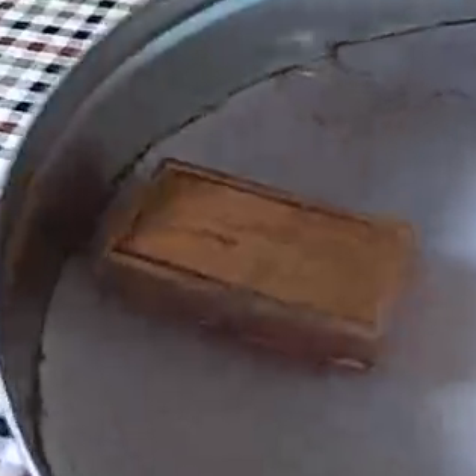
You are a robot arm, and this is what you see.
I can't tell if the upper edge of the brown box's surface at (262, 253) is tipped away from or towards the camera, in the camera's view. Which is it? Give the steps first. Normal (right, down, forward): [0.01, -0.68, -0.73]
Result: away from the camera
